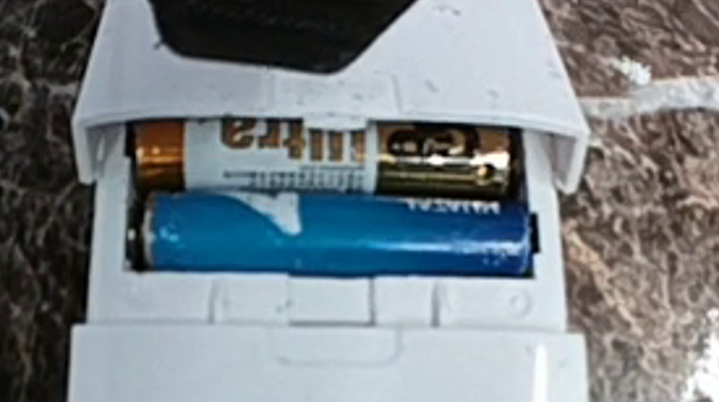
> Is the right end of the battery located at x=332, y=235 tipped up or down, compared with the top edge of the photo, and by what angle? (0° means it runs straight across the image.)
down by 1°
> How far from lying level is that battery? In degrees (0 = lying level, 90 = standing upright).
0°
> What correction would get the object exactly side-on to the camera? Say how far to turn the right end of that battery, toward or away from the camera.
turn it toward the camera by 3°
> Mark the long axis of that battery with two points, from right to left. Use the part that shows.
x=532, y=242 and x=132, y=232
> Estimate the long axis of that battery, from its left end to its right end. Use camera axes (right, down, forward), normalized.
[1.00, 0.03, 0.08]
